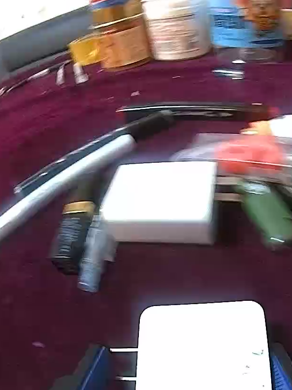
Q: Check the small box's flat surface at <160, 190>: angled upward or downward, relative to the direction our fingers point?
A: Upward.
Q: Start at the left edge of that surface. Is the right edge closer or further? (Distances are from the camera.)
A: Closer.
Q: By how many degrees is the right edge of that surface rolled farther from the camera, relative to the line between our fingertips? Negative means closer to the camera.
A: -9
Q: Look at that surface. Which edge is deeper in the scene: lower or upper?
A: The upper edge.
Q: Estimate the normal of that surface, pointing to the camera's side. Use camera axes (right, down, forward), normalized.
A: x=-0.26, y=-0.67, z=-0.69
